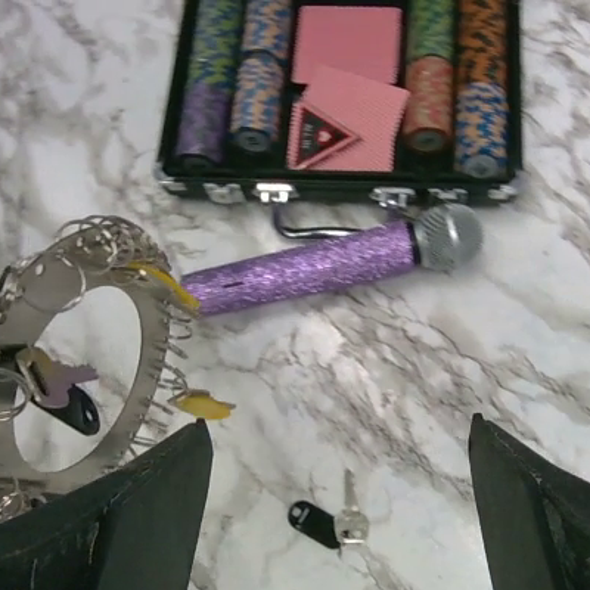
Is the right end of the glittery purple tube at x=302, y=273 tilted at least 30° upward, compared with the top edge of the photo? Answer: no
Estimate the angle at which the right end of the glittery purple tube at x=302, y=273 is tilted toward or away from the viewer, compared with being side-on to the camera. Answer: toward by 6°
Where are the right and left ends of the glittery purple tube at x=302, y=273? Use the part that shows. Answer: x=414, y=246 and x=187, y=301
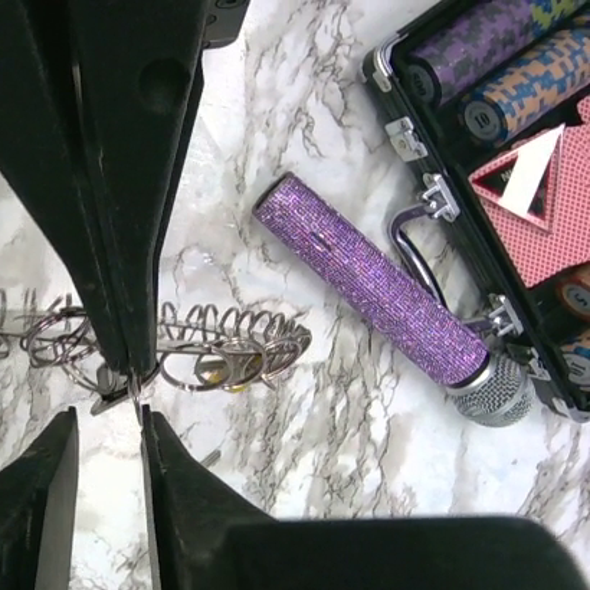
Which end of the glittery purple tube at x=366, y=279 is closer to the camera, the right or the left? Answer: left
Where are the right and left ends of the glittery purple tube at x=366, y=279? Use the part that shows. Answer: x=472, y=376 and x=268, y=190
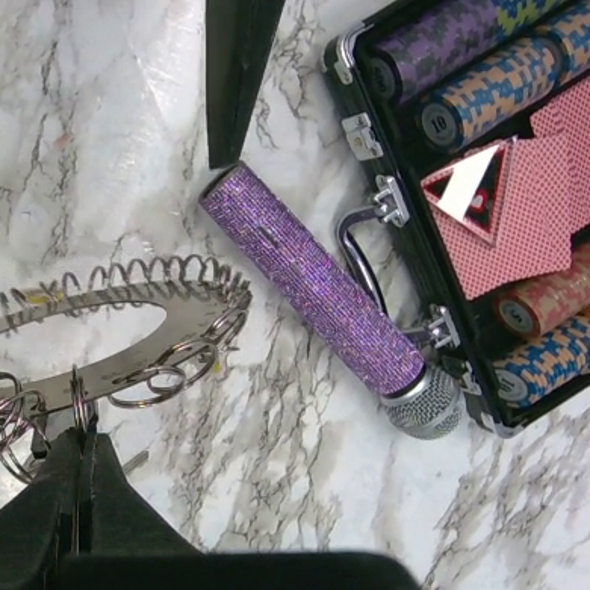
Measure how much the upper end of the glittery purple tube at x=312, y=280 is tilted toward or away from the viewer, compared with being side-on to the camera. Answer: toward by 22°
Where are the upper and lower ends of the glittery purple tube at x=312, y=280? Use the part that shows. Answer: x=220, y=178 and x=407, y=388
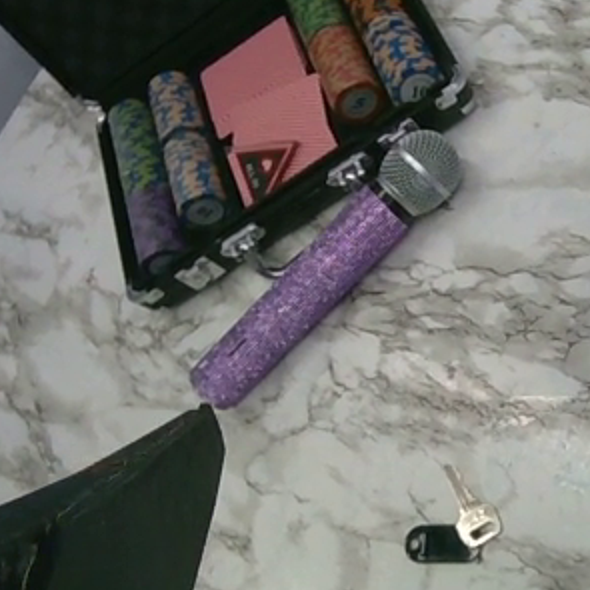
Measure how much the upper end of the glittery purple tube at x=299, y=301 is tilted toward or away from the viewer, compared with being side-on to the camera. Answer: toward by 13°
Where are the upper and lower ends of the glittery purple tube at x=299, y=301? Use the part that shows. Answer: x=391, y=209 and x=203, y=398
